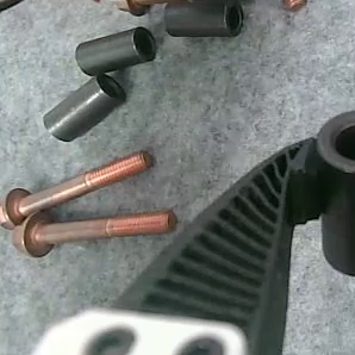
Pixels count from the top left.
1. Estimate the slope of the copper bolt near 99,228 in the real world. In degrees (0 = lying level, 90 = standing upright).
4 degrees
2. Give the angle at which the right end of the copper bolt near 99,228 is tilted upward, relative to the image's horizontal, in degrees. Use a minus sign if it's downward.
5
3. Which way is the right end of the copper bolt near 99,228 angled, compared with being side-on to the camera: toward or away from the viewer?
toward
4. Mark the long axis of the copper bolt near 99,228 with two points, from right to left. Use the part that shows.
176,221 and 13,236
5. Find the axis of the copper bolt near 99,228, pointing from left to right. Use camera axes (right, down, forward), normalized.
[0.86, -0.07, -0.50]
